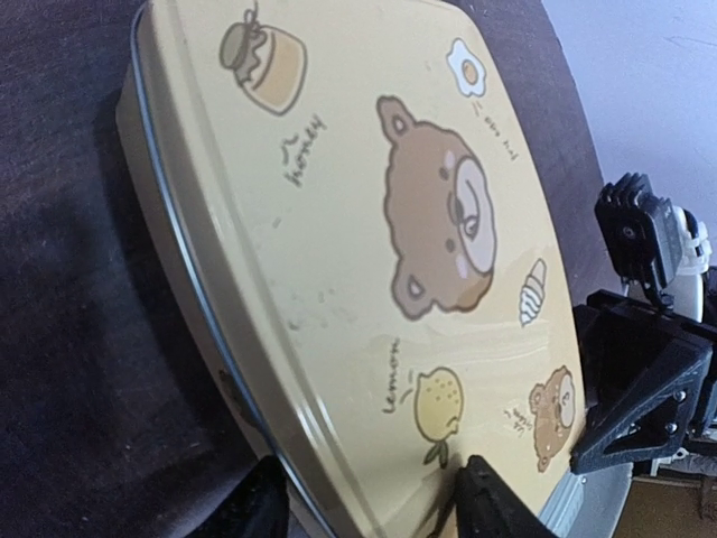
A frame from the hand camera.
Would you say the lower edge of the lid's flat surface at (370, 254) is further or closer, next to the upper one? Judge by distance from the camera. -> closer
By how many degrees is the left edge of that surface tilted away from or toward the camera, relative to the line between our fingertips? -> 36 deg toward the camera
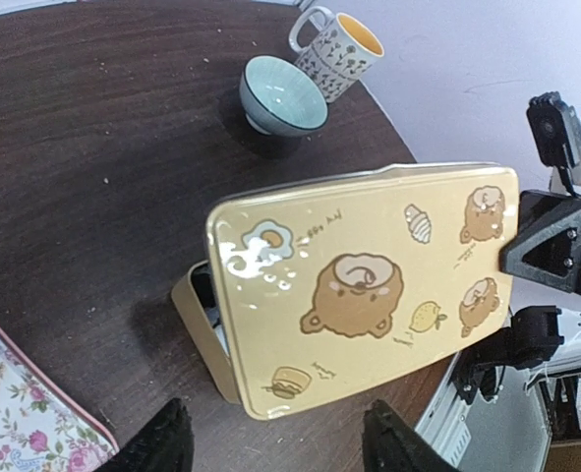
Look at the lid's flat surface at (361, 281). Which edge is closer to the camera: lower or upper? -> the upper edge
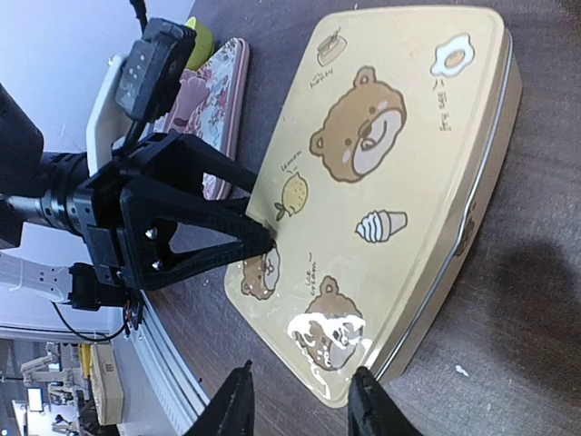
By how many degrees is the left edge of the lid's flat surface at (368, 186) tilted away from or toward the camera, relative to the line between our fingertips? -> 46 deg away from the camera
